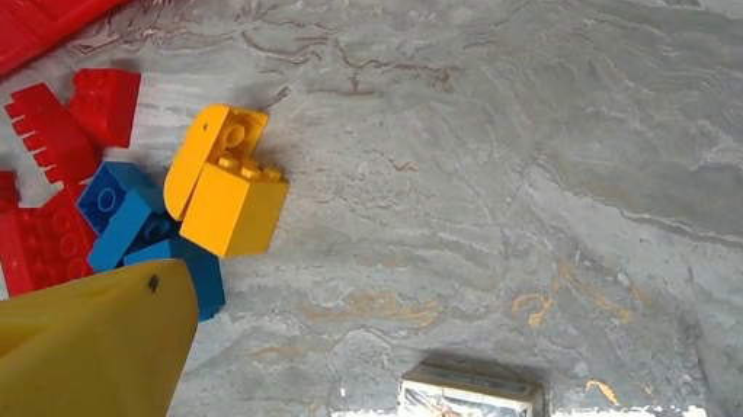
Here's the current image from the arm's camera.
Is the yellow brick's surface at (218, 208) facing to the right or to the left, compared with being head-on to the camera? to the left
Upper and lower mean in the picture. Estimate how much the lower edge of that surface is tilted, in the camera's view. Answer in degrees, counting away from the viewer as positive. 0
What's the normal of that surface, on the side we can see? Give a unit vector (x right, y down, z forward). x=-0.47, y=0.02, z=-0.88
